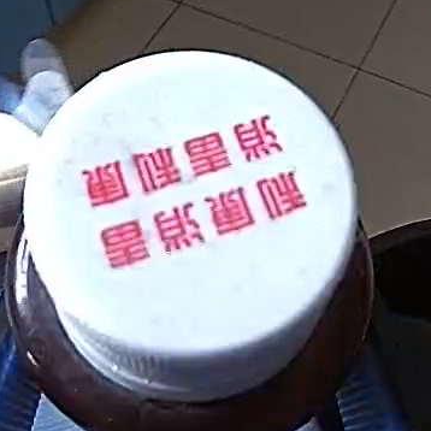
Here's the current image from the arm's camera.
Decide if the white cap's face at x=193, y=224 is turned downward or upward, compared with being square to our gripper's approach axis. up
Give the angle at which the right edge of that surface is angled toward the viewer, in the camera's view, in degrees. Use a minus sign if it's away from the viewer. -4
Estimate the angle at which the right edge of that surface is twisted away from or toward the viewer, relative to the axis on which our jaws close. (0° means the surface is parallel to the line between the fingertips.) away by 3 degrees
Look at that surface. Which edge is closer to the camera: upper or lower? lower
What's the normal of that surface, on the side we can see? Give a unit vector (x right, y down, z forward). x=0.10, y=-0.34, z=-0.94
